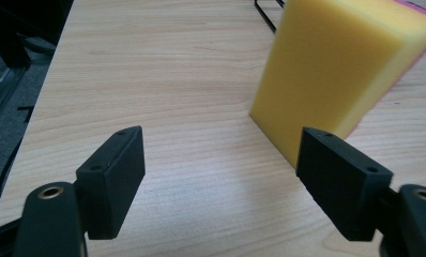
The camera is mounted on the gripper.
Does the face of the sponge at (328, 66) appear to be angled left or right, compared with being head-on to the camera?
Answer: Left
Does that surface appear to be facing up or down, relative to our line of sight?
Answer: Down
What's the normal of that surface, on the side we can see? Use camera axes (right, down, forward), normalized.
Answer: [-0.85, 0.33, -0.41]
